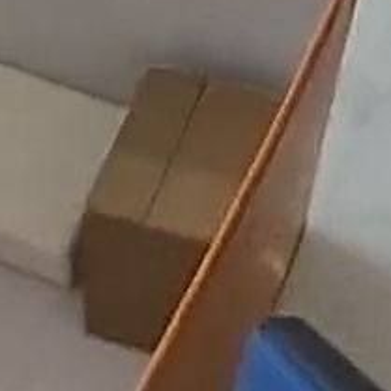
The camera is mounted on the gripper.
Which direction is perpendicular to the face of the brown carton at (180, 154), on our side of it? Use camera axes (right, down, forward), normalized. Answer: [0.03, -0.60, -0.80]
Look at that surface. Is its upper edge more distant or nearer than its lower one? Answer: more distant
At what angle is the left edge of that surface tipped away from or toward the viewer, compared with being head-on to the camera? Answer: 1 deg toward
